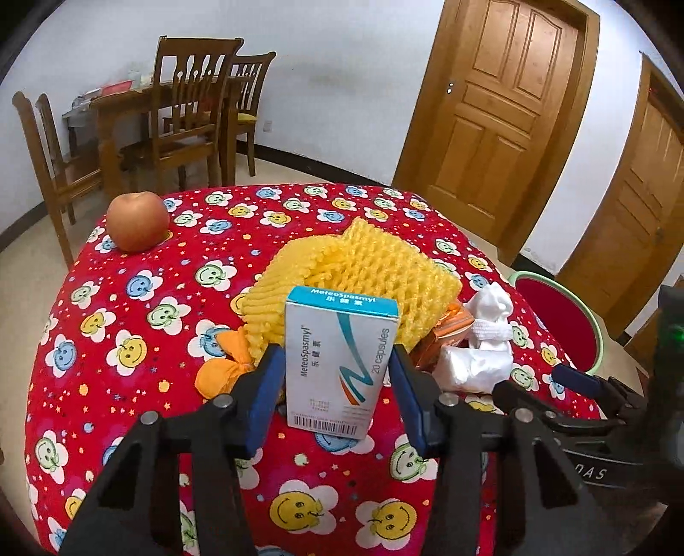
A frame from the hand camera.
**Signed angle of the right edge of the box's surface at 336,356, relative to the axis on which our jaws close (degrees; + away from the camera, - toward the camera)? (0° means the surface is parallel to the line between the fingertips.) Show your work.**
Normal (right, down, forward): (-0.09, 0.31, -0.95)
Line between the fingertips: (1.00, 0.01, 0.02)
Result: -6

